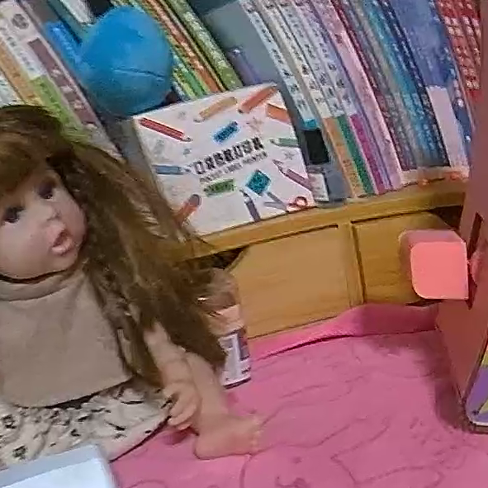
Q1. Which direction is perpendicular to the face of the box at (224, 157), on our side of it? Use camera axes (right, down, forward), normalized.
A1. x=0.37, y=0.11, z=-0.92

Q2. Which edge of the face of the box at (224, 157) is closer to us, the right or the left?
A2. left

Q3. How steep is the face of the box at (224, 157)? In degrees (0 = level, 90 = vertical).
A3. 86 degrees

